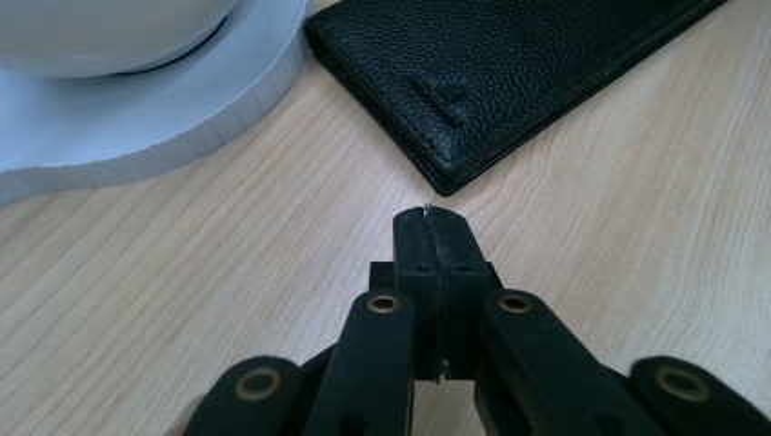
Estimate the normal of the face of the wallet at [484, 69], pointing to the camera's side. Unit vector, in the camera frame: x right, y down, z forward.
[-0.01, -0.41, -0.91]
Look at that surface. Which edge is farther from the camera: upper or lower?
the upper edge
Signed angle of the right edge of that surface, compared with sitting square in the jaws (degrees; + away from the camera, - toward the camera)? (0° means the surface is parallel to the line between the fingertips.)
-1
